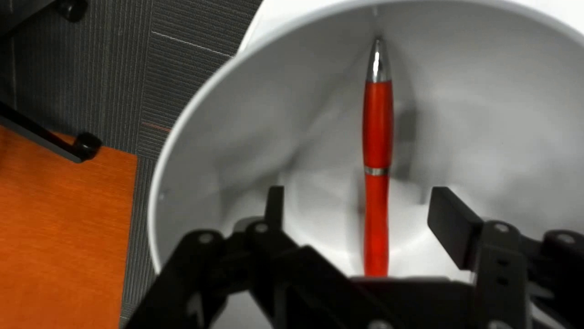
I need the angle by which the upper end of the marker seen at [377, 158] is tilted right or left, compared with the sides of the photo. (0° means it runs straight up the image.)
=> 1 deg right
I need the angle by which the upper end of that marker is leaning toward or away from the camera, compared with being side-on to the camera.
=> 27 deg toward the camera
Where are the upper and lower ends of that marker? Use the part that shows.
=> [380, 37] and [375, 277]
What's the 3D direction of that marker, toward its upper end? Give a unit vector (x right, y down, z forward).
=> x=-0.09, y=-0.91, z=-0.42
